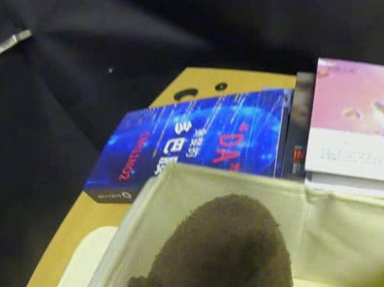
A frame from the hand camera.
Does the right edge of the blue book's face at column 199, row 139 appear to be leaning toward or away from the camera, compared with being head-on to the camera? toward
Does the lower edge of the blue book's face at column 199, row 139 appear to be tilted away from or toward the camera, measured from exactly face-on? toward
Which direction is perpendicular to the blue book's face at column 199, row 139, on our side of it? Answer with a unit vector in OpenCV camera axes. (-0.39, -0.70, -0.59)
